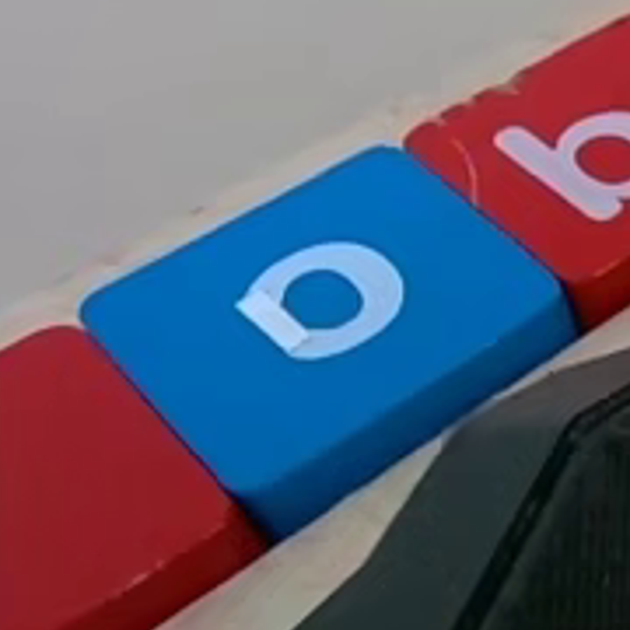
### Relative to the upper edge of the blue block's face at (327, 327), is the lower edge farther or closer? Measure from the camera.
closer

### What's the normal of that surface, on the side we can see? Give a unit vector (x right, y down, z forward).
(-0.31, -0.66, -0.69)

